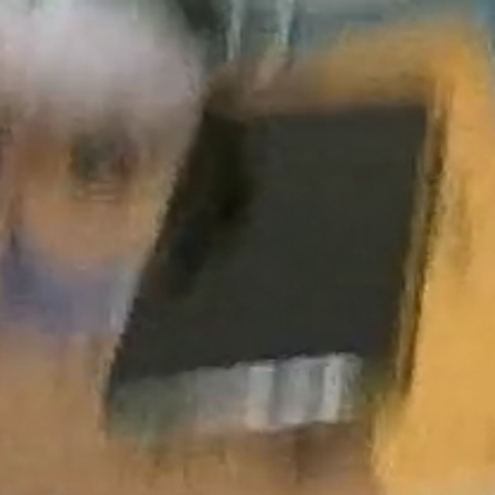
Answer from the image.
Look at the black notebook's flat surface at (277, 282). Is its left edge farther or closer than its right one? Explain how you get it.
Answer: Normal (right, down, forward): (-0.09, -0.87, -0.49)
Result: Farther.
